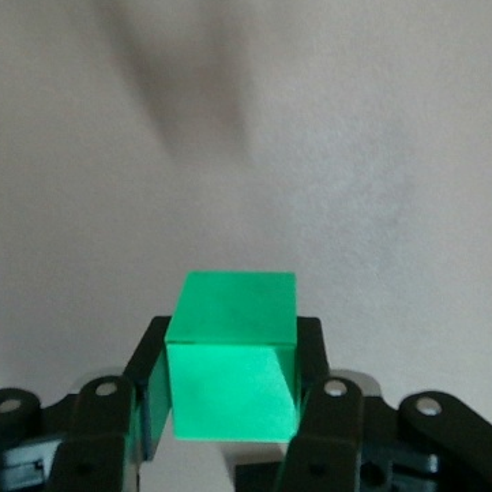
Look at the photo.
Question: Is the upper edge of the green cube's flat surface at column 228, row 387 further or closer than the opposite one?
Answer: Closer.

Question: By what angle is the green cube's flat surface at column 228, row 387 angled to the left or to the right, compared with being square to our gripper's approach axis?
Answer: Left by 4 degrees.

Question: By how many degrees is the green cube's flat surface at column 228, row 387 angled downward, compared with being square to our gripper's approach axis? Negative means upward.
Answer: 12

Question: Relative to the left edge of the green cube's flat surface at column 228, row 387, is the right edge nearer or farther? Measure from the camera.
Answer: Nearer.

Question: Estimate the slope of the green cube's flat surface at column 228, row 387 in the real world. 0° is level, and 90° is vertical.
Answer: 10 degrees.

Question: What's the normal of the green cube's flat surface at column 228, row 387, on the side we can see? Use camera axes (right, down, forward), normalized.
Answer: [-0.11, 0.42, -0.90]

